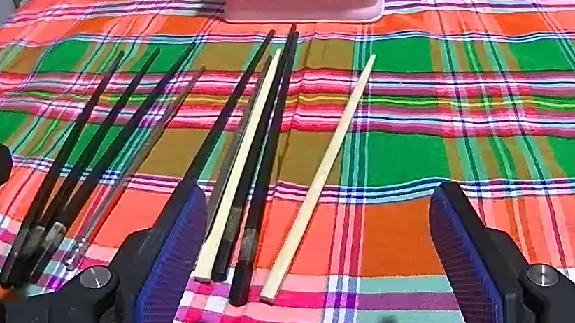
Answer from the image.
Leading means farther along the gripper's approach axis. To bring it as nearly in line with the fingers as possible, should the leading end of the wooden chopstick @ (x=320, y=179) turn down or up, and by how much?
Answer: Turn it down by 21 degrees.
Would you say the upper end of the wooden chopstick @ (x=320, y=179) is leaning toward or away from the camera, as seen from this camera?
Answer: Away from the camera.
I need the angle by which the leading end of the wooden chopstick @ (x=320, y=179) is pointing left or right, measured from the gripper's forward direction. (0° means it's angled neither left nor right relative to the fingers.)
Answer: Right by 20 degrees.
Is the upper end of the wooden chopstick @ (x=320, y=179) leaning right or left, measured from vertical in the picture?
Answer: Right.
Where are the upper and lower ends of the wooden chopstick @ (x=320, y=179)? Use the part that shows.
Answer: (x=373, y=53) and (x=265, y=301)
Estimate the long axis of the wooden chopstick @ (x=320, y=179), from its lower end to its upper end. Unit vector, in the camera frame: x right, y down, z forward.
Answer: (0.36, -0.69, 0.63)
